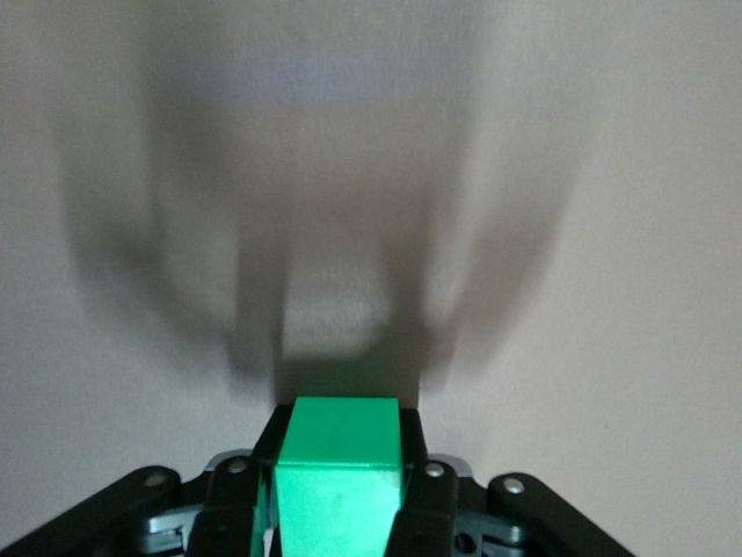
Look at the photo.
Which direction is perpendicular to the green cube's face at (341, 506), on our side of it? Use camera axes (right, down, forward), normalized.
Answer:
x=0.02, y=0.24, z=-0.97
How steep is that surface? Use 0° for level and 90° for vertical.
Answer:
9°
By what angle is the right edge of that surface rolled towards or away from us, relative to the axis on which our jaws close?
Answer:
away by 2°
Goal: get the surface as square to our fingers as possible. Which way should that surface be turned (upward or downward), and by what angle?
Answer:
turn it up by 10°
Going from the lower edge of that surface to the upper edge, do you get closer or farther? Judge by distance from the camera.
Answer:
closer
